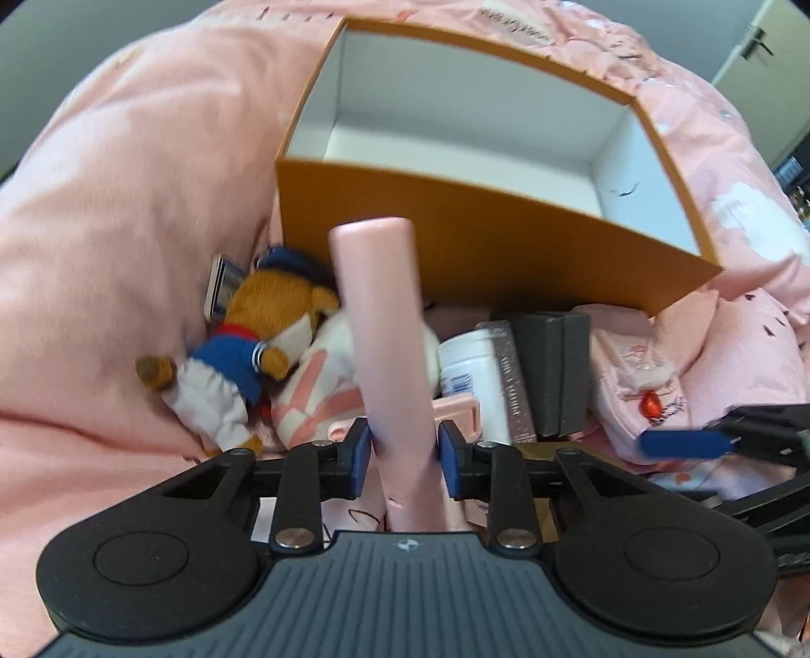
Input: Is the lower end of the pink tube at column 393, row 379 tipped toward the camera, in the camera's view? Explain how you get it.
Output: Ends: lower column 419, row 538; upper column 370, row 220
Axis, upper to lower (right, down, forward): [0.13, 0.95, 0.29]
Result: no
